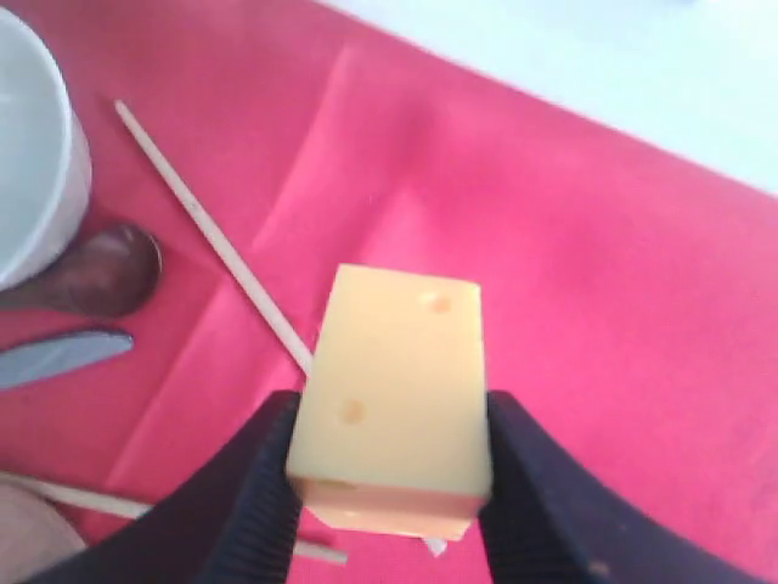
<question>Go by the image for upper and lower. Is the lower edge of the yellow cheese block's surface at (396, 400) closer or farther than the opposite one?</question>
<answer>closer</answer>
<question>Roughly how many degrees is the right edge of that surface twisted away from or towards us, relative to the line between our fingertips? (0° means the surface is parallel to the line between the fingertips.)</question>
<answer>3° away</answer>
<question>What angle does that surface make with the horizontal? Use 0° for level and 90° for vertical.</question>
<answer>39°</answer>
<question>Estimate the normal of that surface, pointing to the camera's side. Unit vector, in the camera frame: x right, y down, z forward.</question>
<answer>[0.08, -0.67, -0.74]</answer>
